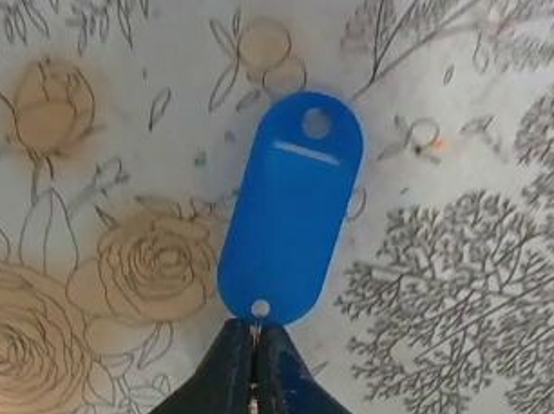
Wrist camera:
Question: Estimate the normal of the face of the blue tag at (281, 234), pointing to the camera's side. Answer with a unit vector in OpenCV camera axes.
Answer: x=0.05, y=0.27, z=-0.96

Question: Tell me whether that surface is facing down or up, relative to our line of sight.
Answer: down

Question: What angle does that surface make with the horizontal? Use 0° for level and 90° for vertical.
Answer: 2 degrees

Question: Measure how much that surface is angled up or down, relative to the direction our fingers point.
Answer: up by 30 degrees

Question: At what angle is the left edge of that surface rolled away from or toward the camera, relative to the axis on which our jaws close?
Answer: toward by 2 degrees

